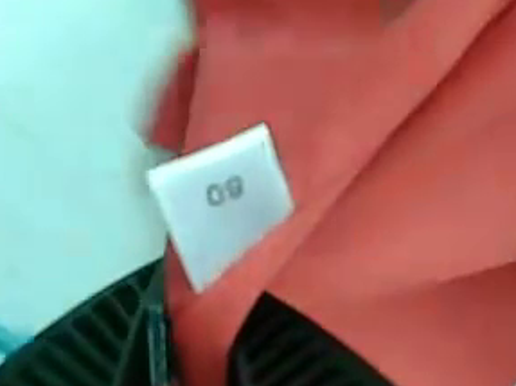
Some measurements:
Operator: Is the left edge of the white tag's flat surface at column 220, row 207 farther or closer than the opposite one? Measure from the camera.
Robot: closer
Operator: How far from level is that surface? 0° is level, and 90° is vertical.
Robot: 18 deg
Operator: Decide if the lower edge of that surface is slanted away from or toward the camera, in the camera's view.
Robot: away from the camera
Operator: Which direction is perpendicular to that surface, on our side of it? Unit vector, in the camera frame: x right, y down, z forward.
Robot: [0.21, 0.14, -0.97]
